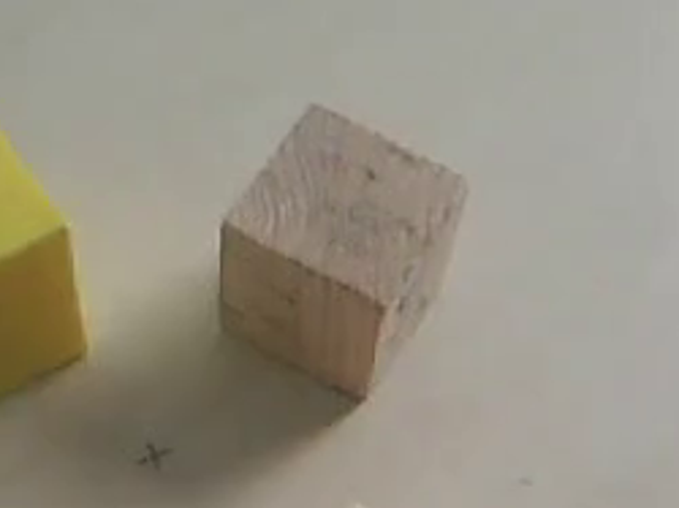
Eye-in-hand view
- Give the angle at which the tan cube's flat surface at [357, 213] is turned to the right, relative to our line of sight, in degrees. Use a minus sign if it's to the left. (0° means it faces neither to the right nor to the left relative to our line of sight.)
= 9
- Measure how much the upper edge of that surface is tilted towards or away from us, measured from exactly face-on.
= 38° away
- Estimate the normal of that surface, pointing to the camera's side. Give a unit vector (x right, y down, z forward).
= [0.11, -0.60, -0.80]
